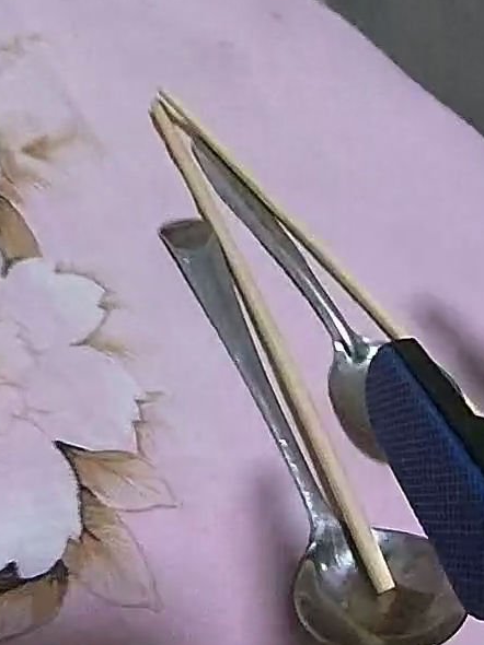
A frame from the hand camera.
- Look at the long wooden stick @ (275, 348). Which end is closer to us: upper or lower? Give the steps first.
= Ends: upper (156, 102); lower (381, 594)
Axis, lower to upper (right, down, forward): x=-0.37, y=-0.81, z=0.45
Result: lower
